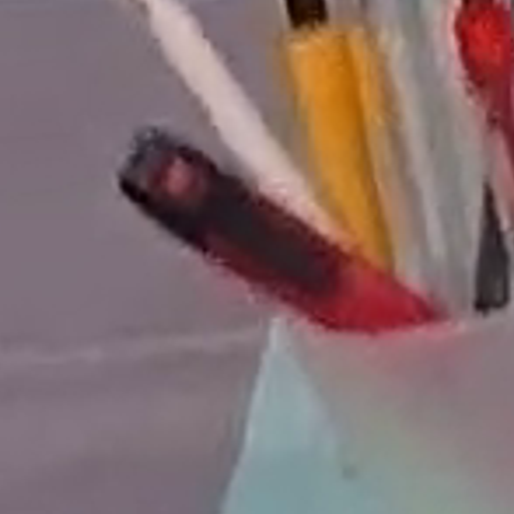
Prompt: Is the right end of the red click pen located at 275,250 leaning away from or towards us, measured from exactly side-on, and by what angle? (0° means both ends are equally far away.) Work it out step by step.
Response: Ends: right 427,341; left 124,156
Axis, left to right (right, down, forward): (0.79, 0.47, 0.38)
Result: Away by 23 degrees

